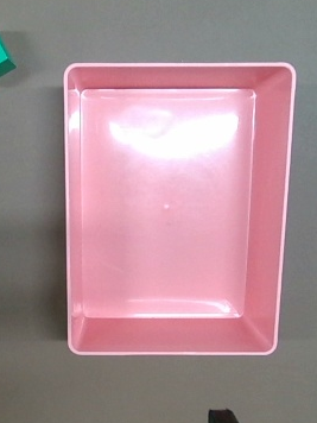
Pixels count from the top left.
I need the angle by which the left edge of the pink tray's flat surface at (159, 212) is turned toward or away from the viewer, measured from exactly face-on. Toward by 5 deg.
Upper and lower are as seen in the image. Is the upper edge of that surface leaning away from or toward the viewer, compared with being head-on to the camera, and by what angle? Toward by 7 deg.
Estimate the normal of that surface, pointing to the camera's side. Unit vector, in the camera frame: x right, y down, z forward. (0.08, 0.12, -0.99)
